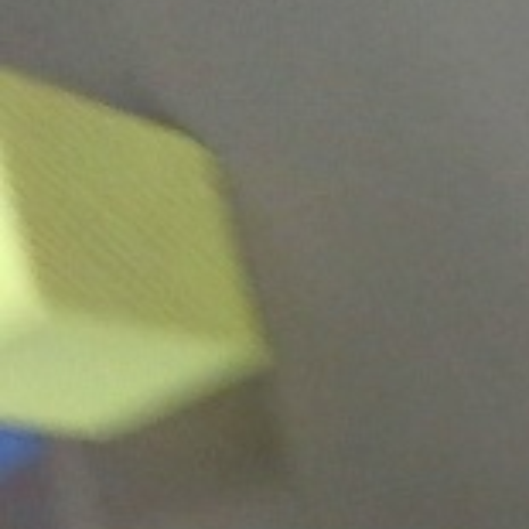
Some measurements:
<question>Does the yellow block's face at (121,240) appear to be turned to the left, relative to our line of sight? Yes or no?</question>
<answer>No</answer>
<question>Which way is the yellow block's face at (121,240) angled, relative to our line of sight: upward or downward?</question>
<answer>Up</answer>
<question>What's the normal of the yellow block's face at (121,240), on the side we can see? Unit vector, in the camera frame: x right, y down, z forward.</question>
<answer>(0.69, -0.42, -0.59)</answer>
